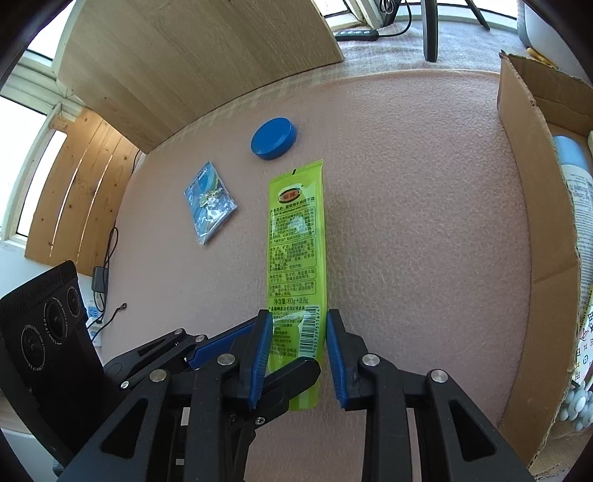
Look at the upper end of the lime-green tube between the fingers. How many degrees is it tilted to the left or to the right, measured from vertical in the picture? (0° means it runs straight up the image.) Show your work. Ends: upper column 293, row 159; lower column 299, row 371
Result: 2 deg left
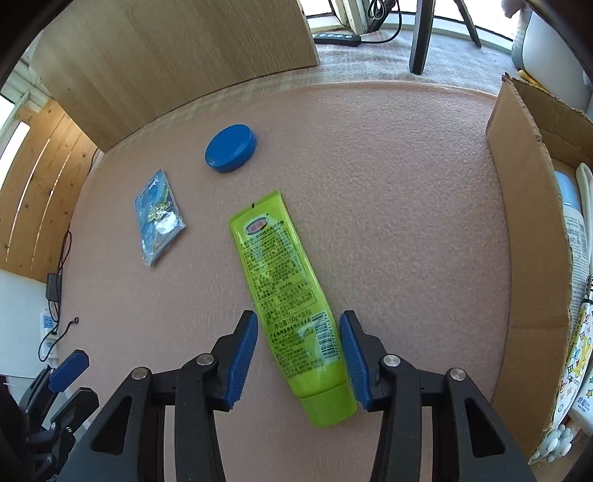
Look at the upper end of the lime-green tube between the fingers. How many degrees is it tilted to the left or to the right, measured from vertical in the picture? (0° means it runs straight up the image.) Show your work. Ends: upper column 251, row 199; lower column 338, row 423
Result: 21 deg left
